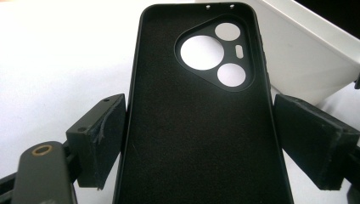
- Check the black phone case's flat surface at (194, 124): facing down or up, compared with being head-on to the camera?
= up
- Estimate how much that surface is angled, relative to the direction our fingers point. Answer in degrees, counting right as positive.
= -1
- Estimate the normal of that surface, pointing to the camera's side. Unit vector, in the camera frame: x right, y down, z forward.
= x=-0.01, y=-0.43, z=-0.90
